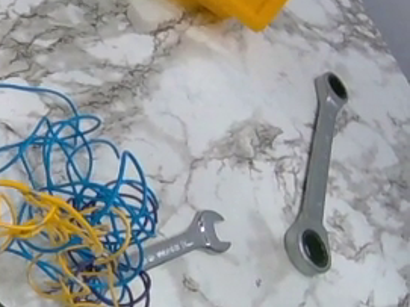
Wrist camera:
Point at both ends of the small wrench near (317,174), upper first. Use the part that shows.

(334,73) and (300,273)

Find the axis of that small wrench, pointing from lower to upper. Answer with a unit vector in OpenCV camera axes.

(0.21, -0.63, 0.75)

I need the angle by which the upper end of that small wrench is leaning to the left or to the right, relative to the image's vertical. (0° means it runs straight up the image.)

to the right by 10°

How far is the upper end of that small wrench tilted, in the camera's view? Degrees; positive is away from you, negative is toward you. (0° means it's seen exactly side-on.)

50

